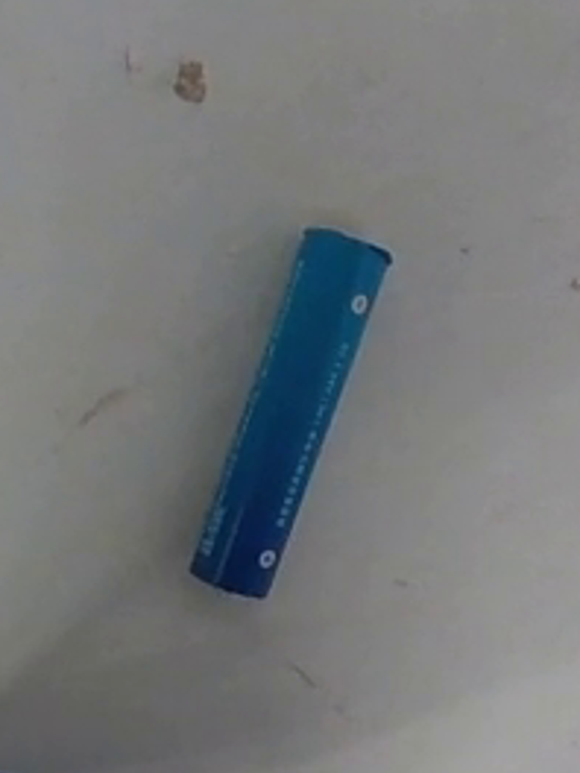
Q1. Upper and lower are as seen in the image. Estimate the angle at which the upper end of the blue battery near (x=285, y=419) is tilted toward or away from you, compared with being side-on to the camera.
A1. 3° toward me

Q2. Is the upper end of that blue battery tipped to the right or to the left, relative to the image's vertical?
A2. to the right

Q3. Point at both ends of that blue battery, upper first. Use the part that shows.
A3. (x=351, y=235) and (x=225, y=591)

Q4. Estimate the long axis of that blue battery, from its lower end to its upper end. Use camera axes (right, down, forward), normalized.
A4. (0.33, -0.95, -0.02)

